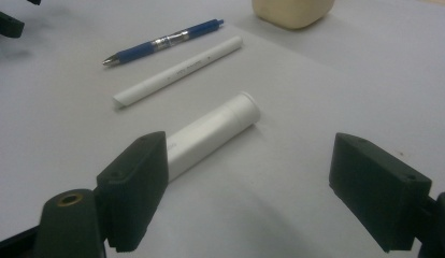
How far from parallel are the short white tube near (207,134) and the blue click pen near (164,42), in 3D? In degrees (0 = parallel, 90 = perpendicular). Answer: 8 degrees.
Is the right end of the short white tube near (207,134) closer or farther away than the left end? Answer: Farther away.
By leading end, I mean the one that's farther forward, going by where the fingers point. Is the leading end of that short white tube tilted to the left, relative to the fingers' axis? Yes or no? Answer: No.
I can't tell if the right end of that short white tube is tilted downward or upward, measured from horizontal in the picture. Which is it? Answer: Upward.
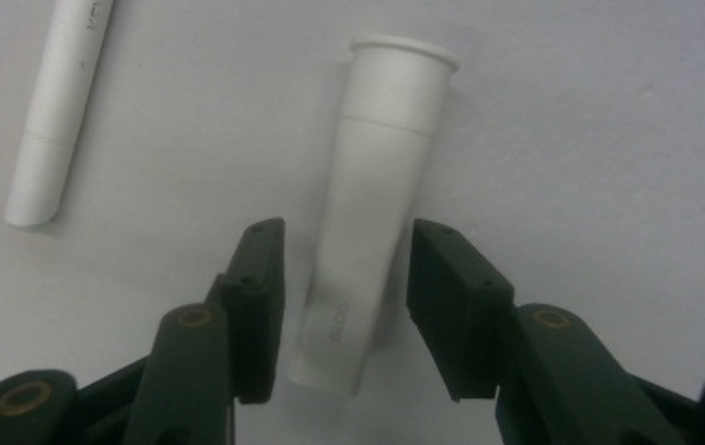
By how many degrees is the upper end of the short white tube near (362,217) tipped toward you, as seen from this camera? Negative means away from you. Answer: 11
